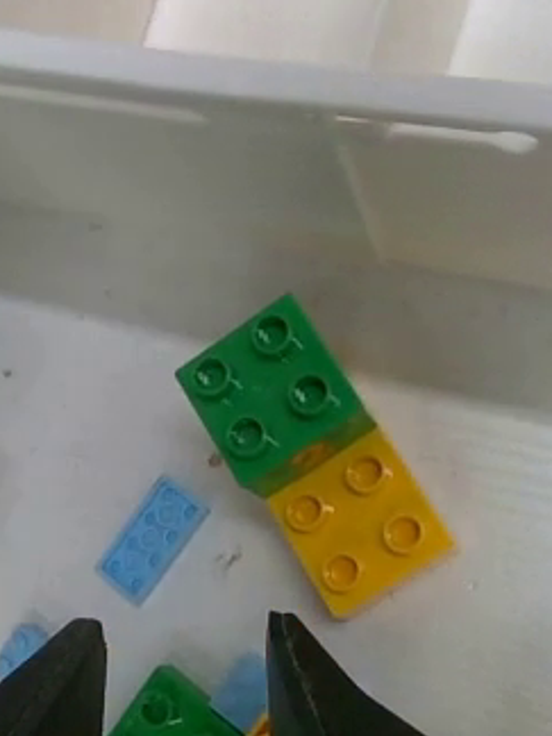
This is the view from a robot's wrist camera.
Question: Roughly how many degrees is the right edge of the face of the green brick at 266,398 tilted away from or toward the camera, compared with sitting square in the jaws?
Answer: 18° toward

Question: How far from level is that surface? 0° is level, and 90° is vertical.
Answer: 1°

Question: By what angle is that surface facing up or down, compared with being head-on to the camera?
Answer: 14° up

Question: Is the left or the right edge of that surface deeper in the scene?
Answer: Left

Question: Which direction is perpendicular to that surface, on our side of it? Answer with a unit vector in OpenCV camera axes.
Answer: x=-0.26, y=-0.27, z=-0.93

